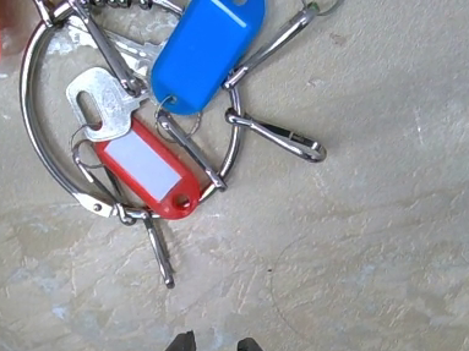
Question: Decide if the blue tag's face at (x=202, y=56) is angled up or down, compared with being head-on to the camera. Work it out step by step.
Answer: Normal (right, down, forward): [-0.09, 0.35, -0.93]
Result: down

